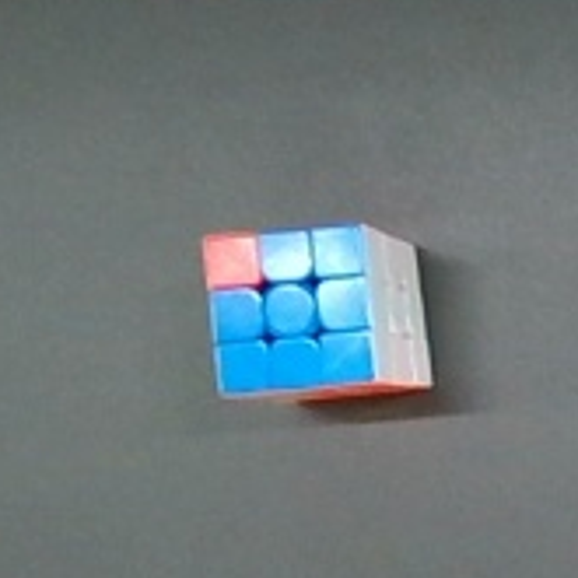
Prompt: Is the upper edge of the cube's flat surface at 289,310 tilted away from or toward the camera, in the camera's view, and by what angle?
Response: 5 degrees away

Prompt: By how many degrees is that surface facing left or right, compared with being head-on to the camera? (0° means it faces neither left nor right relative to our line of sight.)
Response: 24 degrees left

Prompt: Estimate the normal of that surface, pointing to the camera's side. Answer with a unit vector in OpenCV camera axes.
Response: x=-0.40, y=-0.10, z=-0.91

